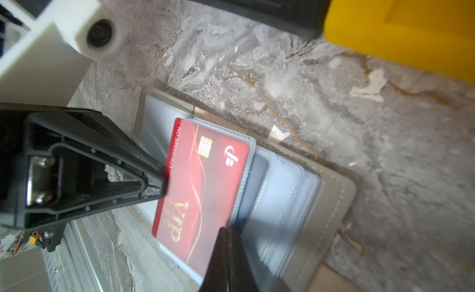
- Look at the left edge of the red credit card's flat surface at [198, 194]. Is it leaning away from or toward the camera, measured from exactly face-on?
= Away.
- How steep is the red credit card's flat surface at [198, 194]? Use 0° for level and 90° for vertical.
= 5 degrees.
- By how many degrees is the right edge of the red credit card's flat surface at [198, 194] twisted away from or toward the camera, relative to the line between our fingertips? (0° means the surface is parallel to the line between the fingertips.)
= Toward by 28 degrees.
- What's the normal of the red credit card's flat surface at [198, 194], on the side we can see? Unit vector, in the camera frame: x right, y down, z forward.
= [-0.40, 0.05, -0.91]
